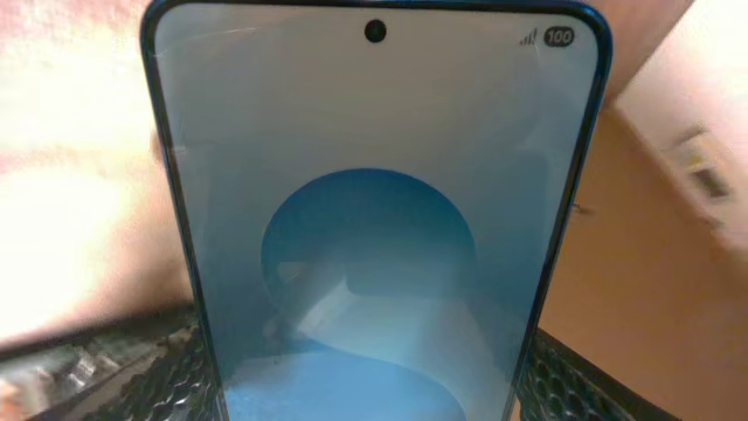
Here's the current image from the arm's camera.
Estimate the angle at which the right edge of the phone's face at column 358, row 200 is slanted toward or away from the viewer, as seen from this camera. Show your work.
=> Normal (right, down, forward): [-0.03, 0.41, -0.91]
Result: 4° toward the viewer
